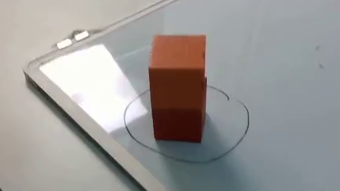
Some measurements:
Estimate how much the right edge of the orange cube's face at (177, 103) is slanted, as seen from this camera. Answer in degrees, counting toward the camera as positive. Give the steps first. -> Normal (right, down, forward): [-0.05, 0.70, -0.71]
Result: 3
